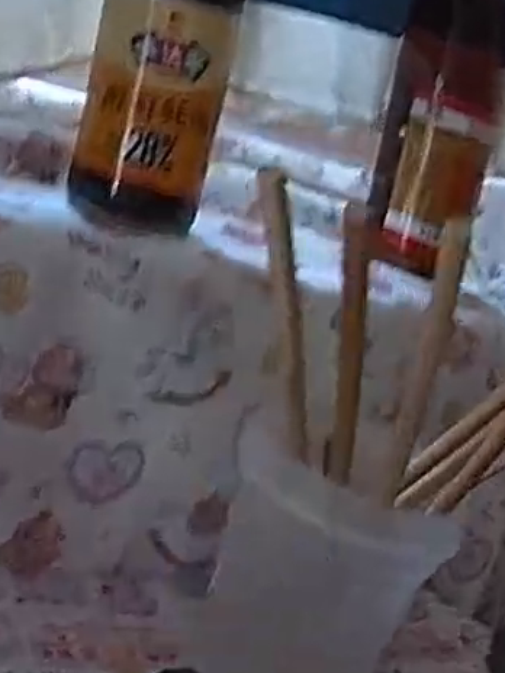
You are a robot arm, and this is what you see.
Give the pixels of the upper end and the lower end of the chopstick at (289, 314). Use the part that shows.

(269, 167) and (299, 462)

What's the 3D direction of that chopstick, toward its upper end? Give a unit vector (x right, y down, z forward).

[-0.09, -0.72, -0.68]

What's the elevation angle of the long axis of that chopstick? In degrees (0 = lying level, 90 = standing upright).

53°

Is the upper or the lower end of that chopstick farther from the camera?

the lower end

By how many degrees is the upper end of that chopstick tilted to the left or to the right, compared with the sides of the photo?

6° to the left

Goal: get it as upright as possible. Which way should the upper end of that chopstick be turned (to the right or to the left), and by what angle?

turn it 20° to the right

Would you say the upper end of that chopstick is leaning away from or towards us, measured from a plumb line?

towards us

